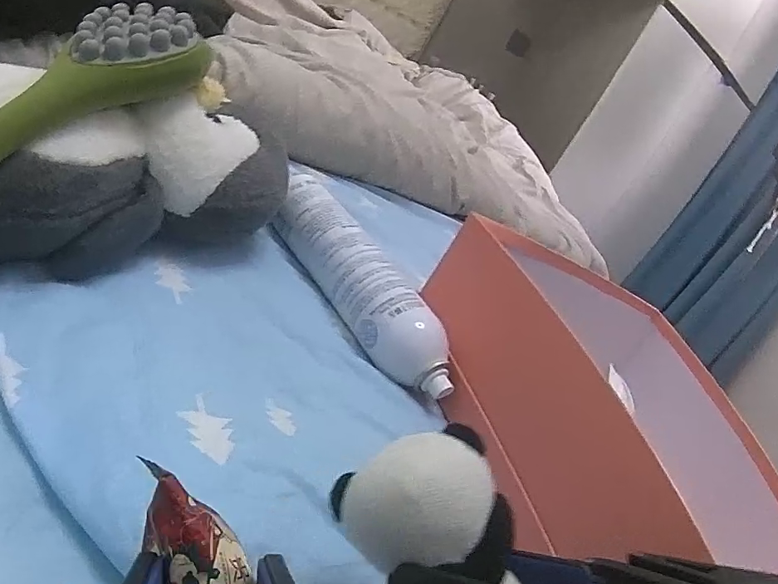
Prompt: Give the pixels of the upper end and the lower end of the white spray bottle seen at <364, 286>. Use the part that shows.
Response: <276, 182> and <447, 395>

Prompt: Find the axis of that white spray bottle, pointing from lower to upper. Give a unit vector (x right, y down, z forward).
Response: (-0.56, -0.68, 0.48)

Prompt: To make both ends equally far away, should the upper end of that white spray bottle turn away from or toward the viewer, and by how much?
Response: Turn it 32° toward the viewer

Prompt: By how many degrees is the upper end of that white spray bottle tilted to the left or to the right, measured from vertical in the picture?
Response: 39° to the left

